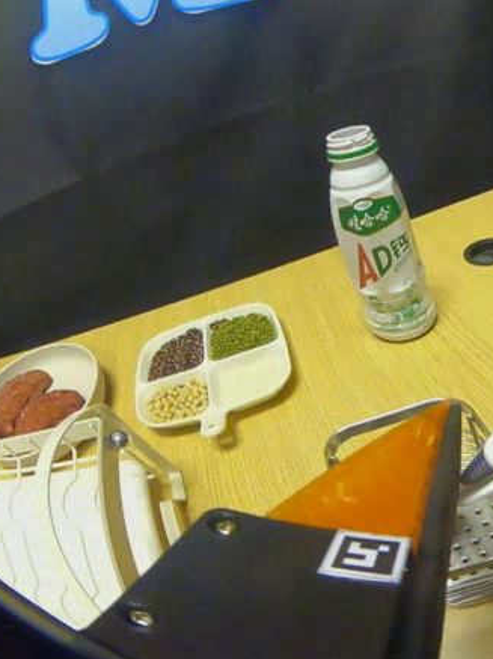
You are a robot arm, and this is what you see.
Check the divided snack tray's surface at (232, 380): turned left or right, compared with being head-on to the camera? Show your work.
Normal (right, down, forward): [-0.41, -0.75, -0.52]
Result: Left
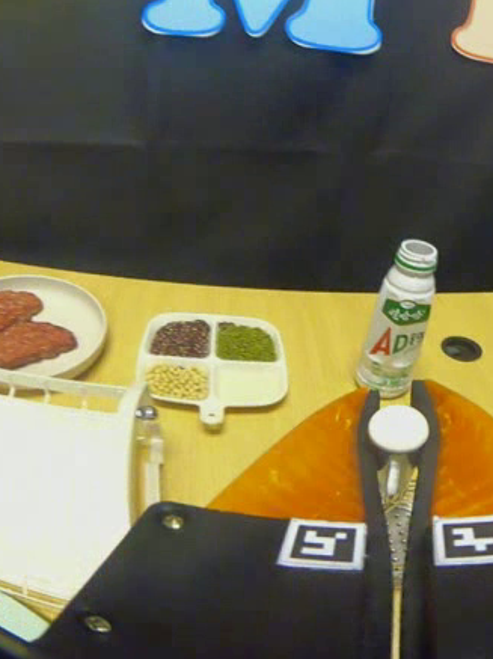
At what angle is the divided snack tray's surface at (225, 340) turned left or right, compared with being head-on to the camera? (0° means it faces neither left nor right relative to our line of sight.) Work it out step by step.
Normal (right, down, forward): [0.00, -0.79, -0.61]
Result: Left by 2°
